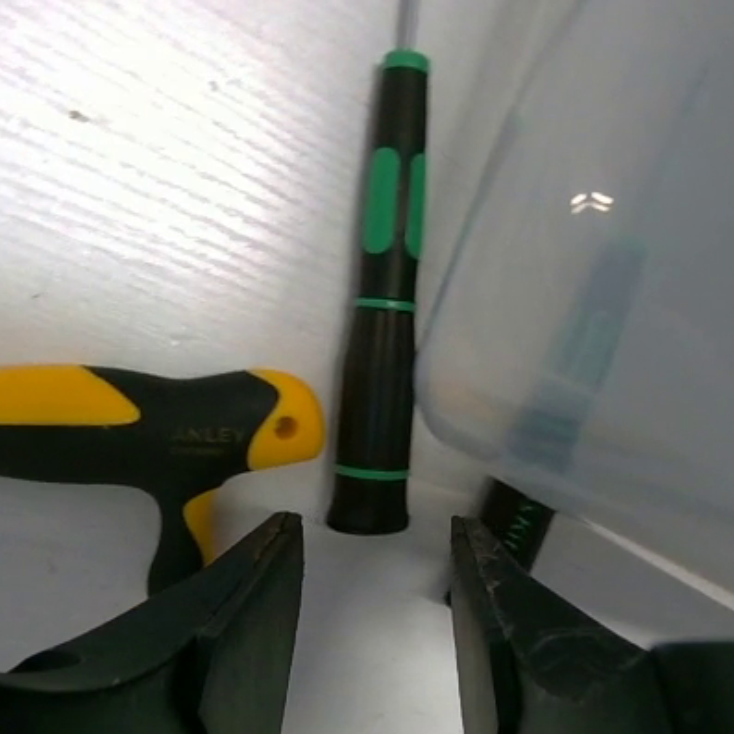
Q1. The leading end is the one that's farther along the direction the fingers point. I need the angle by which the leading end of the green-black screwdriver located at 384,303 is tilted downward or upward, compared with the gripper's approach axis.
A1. 45 degrees up

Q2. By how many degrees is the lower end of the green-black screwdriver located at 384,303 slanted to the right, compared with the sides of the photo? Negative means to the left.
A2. -5

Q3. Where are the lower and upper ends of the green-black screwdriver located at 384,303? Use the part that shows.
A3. 363,535 and 407,41

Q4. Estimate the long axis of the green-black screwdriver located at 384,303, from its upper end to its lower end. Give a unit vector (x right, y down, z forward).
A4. (-0.09, 1.00, -0.02)

